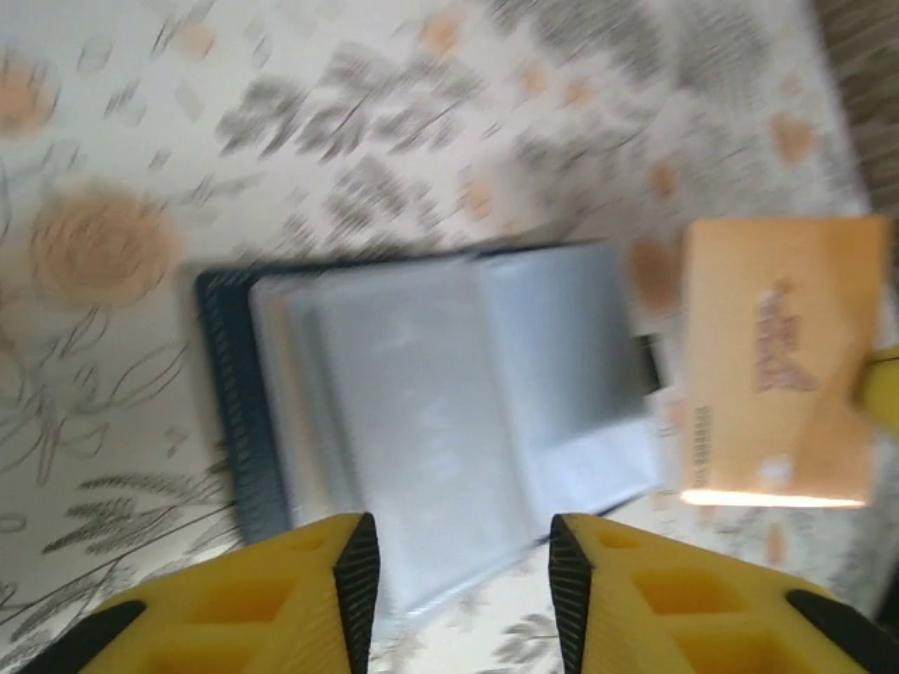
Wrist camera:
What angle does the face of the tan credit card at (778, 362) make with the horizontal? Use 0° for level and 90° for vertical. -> 46°
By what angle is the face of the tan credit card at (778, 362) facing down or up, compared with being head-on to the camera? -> down by 7°
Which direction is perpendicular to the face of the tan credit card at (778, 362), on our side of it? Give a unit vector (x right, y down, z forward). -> [-0.14, 0.07, -0.99]
